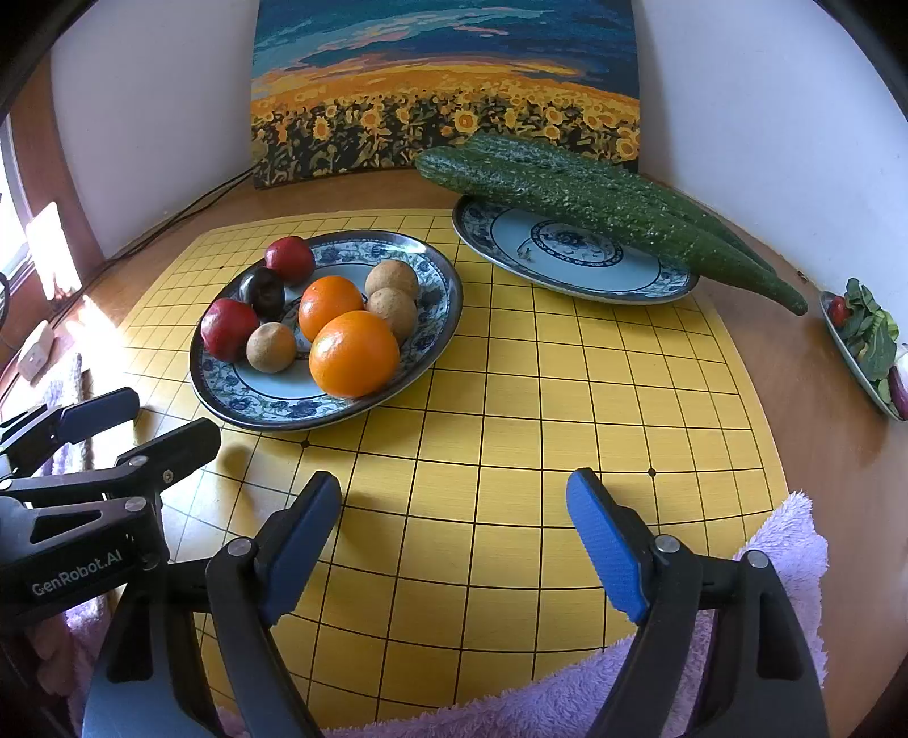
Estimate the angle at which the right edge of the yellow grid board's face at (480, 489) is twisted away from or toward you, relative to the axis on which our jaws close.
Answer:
Toward by 1 degree.
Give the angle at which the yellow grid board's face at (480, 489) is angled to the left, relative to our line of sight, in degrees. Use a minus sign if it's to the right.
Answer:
-4
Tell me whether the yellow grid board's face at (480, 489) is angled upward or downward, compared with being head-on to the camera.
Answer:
Up.
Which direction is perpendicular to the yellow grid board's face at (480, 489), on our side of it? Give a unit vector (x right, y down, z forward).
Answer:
(-0.01, -0.64, -0.77)
